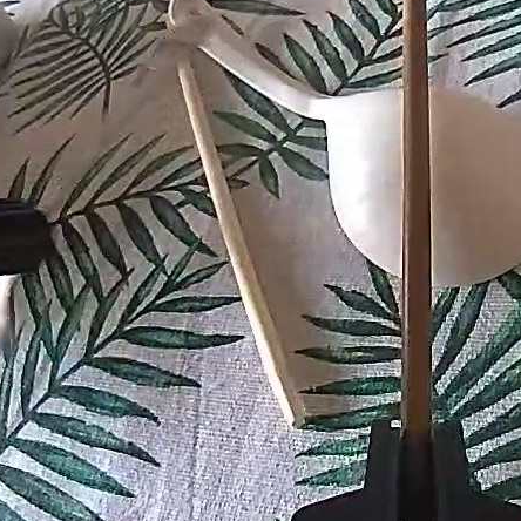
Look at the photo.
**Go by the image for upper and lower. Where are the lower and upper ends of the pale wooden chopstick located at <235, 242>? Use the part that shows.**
<297, 426> and <181, 55>

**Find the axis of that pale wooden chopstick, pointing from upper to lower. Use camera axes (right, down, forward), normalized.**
(0.26, 0.75, -0.61)

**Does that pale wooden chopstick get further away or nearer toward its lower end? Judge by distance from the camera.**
Nearer.

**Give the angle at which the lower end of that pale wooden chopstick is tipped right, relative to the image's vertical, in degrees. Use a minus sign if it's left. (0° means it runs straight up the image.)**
17

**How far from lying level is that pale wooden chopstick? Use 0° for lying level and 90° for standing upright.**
2 degrees.

